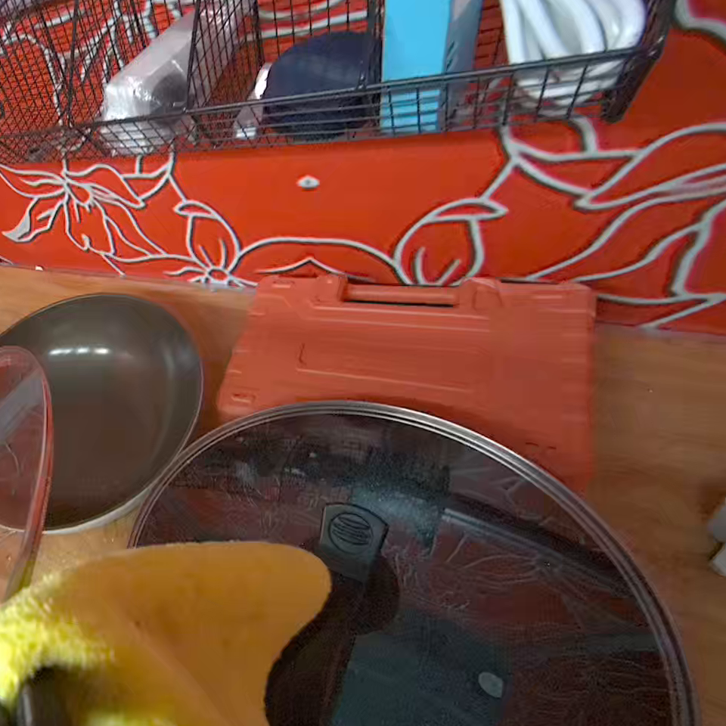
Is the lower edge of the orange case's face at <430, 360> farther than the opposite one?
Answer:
Nope.
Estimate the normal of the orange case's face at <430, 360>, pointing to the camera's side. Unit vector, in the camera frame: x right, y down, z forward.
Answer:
(0.03, -0.65, -0.76)
